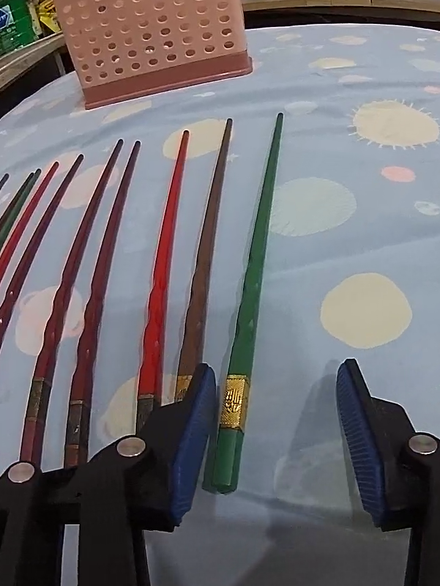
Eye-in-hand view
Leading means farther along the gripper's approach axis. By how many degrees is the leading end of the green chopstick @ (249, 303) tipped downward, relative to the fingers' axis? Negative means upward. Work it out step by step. Ends: upper (280, 112); lower (223, 493)
Axis, lower to upper (right, down, forward): x=0.17, y=-0.78, z=0.60
Fingers: x=0.15, y=-0.29, z=0.95
Result: -35
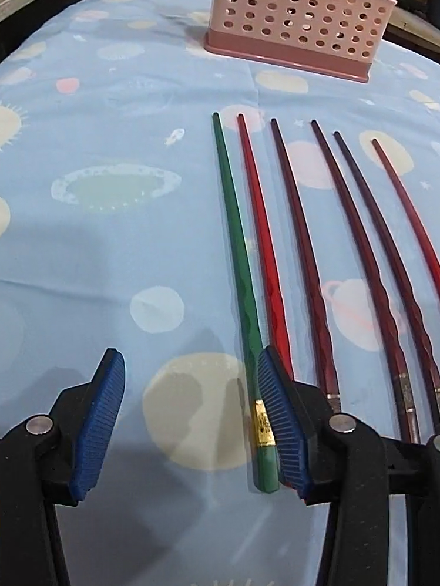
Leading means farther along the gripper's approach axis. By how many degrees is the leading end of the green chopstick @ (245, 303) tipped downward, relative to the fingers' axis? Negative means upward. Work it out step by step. Ends: upper (215, 112); lower (265, 493)
Axis, lower to upper (right, down, forward): x=-0.09, y=-0.88, z=0.47
Fingers: x=-0.09, y=-0.35, z=0.93
Result: -41
